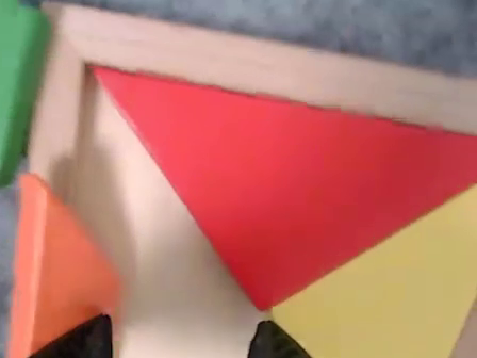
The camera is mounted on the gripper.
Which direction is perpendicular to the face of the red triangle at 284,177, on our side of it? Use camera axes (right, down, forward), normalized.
[0.14, 0.19, -0.97]
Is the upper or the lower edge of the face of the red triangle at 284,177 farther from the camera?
The lower edge
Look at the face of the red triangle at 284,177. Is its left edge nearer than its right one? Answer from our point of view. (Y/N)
Y
